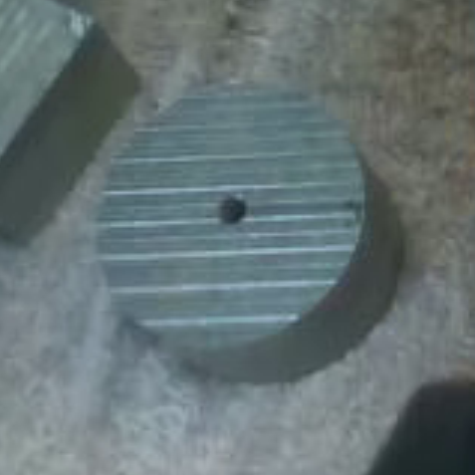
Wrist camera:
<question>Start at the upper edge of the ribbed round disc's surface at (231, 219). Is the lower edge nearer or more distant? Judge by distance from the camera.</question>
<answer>nearer</answer>
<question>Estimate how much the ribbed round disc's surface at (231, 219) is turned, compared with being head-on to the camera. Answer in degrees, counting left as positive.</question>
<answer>18</answer>
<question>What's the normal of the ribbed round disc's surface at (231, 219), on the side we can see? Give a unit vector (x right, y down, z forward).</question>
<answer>[-0.29, -0.31, -0.91]</answer>
